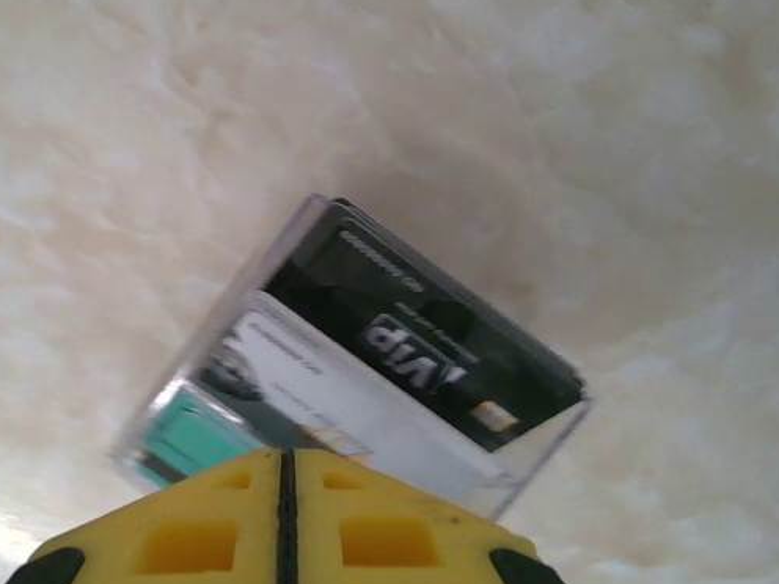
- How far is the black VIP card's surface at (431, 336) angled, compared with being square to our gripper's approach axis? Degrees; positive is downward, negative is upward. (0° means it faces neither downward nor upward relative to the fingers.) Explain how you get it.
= Normal (right, down, forward): [-0.20, 0.57, -0.80]
Fingers: [-0.15, -0.50, 0.86]
Result: 7
